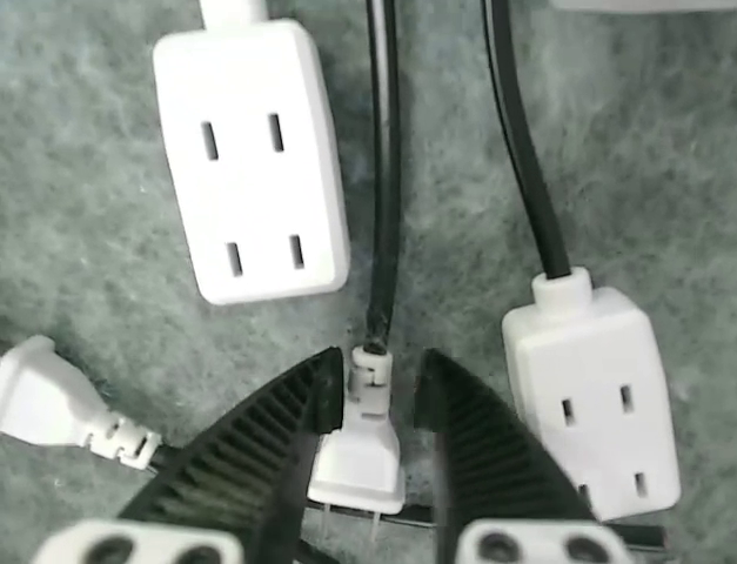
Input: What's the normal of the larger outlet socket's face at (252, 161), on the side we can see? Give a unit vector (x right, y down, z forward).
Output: x=-0.06, y=0.28, z=-0.96
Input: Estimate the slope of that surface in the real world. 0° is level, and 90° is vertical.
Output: 3°.
